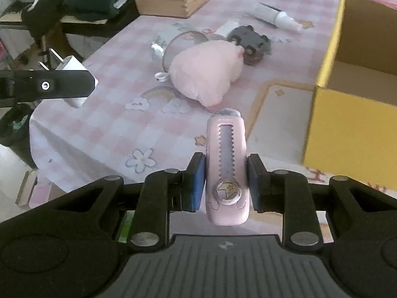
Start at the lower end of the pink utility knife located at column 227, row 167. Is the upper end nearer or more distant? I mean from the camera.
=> More distant.
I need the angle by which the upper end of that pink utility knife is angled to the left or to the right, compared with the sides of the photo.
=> 1° to the left.
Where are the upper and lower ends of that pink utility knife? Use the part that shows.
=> column 226, row 108 and column 228, row 226
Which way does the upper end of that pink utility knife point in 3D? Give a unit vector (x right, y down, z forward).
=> (0.05, -0.85, 0.52)
